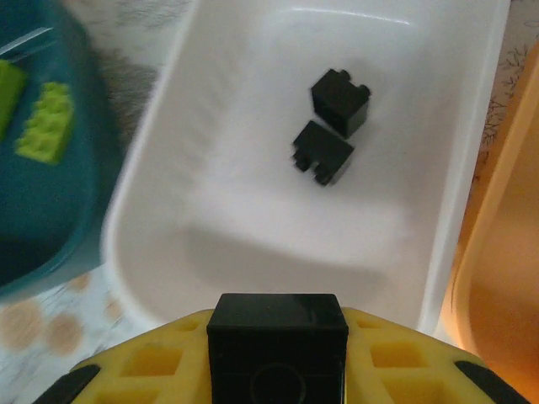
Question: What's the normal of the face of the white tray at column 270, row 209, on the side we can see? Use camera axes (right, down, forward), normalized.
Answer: [-0.19, -0.18, -0.96]

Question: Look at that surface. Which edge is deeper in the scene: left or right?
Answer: the left edge

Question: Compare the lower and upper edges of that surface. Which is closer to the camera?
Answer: the lower edge

